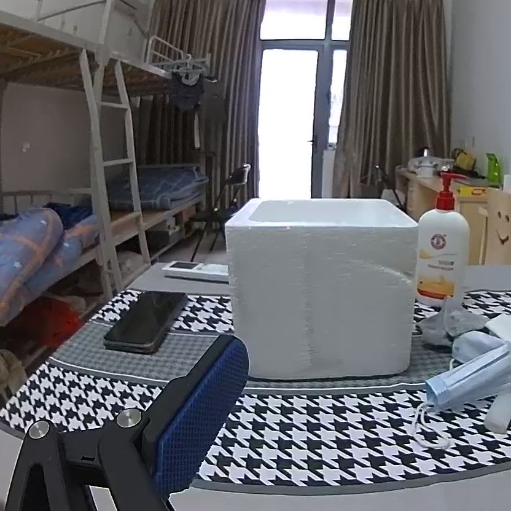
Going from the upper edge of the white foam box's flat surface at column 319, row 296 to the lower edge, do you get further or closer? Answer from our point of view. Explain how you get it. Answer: Normal (right, down, forward): x=-0.13, y=0.29, z=-0.95
Result: Further.
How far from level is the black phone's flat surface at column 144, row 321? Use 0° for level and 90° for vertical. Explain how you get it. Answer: Normal (right, down, forward): x=-0.04, y=-0.96, z=-0.28
Up: x=-0.04, y=-0.95, z=-0.30
Result: 1°.
